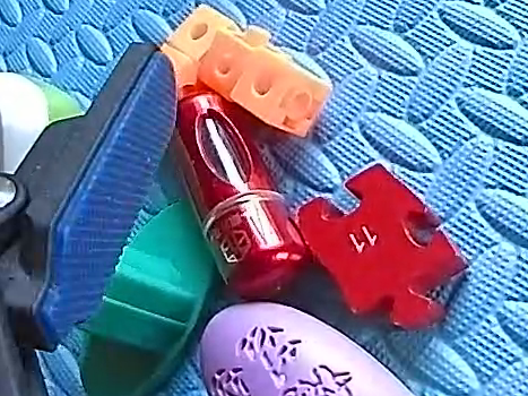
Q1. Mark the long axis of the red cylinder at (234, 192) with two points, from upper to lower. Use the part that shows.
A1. (192, 88) and (280, 294)

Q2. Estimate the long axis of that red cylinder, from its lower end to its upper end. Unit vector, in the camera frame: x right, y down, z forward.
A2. [-0.34, -0.78, 0.53]

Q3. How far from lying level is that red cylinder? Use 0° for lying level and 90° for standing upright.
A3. 1 degree

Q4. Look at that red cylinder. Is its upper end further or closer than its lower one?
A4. Further

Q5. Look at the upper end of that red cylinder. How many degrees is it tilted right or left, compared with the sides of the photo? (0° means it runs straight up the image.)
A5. Left by 23 degrees

